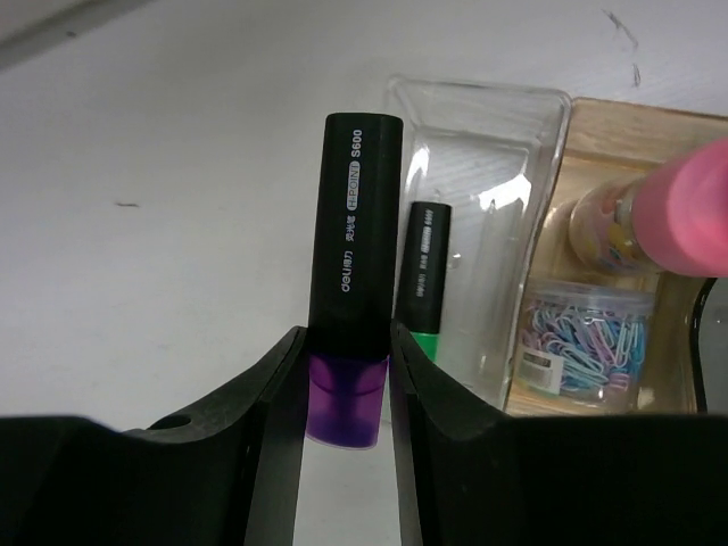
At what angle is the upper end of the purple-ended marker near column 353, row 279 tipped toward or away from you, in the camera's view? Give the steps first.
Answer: Ends: upper column 366, row 113; lower column 339, row 447
Axis, lower to upper (right, down, forward): [0.08, -1.00, -0.03]
Result: 3 deg toward me
